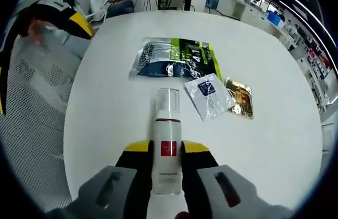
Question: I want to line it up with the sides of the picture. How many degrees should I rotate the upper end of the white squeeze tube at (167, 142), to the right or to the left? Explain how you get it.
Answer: Ends: upper (168, 88); lower (166, 194)
Result: turn it 1° left

